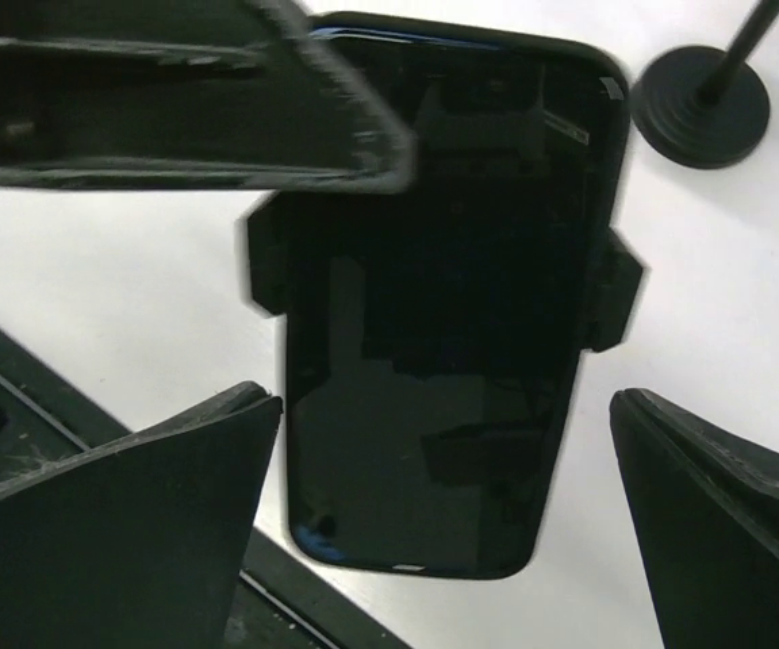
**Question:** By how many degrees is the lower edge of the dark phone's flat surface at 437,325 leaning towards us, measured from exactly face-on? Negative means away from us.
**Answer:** -24

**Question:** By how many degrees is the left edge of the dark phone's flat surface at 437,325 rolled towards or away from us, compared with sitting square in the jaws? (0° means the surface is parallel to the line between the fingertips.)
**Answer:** 0 deg

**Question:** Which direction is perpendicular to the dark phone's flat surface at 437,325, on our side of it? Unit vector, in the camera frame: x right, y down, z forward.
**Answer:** [-0.10, 0.41, -0.91]

